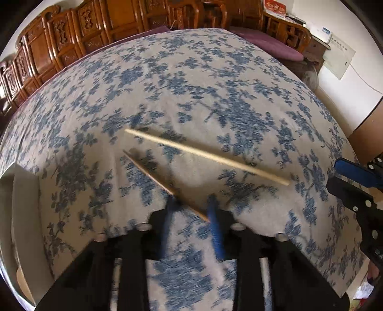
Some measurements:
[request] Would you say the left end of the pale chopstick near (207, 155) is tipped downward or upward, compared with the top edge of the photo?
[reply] Upward.
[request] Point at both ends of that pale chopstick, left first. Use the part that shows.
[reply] (124, 129) and (289, 183)
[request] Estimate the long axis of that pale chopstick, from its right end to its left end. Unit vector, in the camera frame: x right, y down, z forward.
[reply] x=-0.94, y=-0.30, z=0.15
